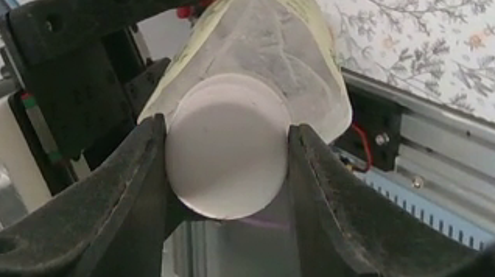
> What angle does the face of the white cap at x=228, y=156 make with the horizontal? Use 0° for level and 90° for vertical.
58°
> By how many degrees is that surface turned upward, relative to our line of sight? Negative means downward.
-22
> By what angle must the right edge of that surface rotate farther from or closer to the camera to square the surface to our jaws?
0°
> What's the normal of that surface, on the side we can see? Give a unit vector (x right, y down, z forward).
[0.02, 0.34, -0.94]
